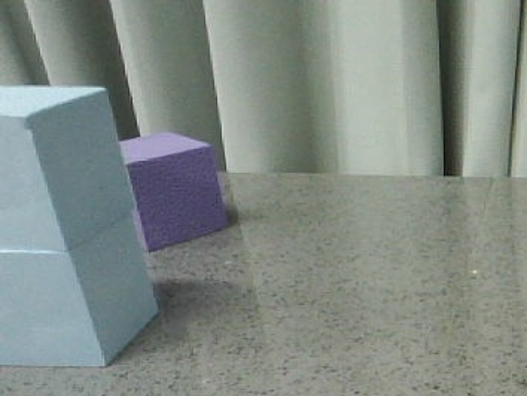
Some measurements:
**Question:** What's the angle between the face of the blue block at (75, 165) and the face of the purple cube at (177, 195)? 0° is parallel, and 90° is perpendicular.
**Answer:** 36 degrees

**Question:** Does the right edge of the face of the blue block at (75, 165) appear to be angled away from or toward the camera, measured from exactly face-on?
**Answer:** away

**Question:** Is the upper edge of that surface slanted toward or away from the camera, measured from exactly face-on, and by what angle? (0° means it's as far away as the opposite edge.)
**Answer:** 0 degrees

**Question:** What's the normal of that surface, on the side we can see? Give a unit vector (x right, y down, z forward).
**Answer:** (0.93, 0.02, -0.37)

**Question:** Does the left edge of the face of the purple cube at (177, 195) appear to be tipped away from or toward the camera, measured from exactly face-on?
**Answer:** toward

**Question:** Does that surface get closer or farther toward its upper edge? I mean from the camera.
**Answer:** closer

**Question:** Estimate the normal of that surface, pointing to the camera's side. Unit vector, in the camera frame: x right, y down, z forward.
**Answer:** (0.54, 0.16, -0.82)

